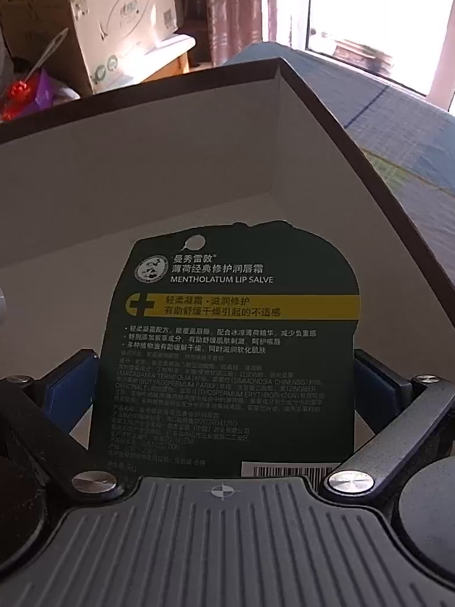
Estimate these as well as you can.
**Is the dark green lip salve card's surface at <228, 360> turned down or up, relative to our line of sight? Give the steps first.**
Normal (right, down, forward): x=-0.09, y=-0.41, z=-0.91
Result: up

